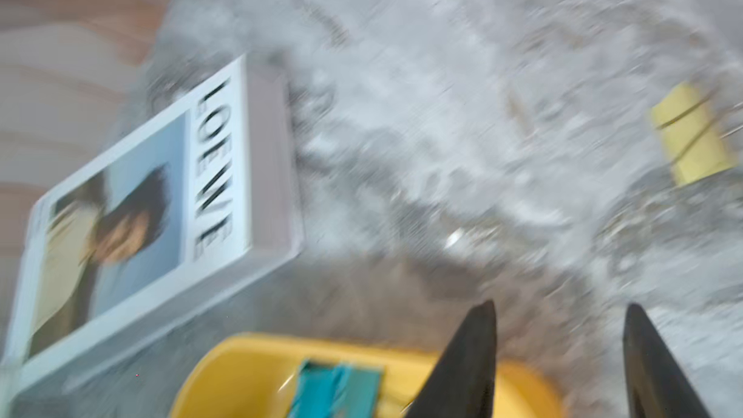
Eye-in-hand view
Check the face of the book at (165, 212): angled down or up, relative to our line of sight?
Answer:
up
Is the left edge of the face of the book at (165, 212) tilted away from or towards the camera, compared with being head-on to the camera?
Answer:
away
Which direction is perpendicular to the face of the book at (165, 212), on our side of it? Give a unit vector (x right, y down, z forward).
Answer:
[-0.68, -0.14, -0.72]
